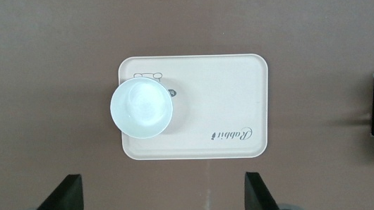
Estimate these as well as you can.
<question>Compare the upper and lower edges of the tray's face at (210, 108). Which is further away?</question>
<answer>the lower edge</answer>
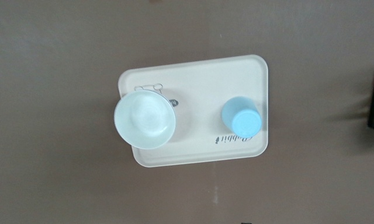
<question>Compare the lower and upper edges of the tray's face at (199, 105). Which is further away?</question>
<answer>the lower edge</answer>
